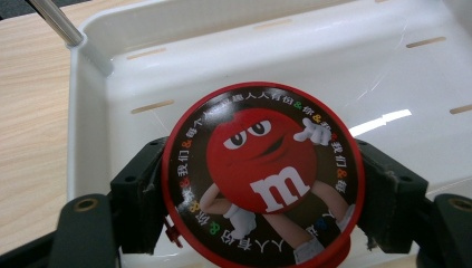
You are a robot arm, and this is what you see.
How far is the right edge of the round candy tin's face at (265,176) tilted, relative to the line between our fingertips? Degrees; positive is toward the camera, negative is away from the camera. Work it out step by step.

Normal (right, down, forward): [-0.01, -0.42, -0.91]
Line between the fingertips: [1.00, 0.00, 0.00]
Result: 0

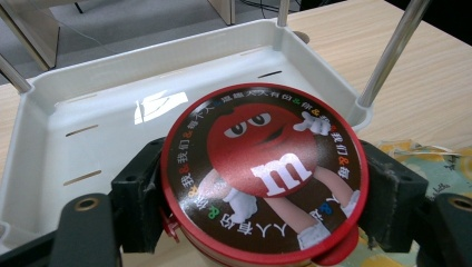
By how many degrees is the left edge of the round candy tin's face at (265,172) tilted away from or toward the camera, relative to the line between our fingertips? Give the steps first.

Normal (right, down, forward): [-0.01, -0.58, -0.81]
Line between the fingertips: [1.00, 0.00, 0.00]
Result: 0°

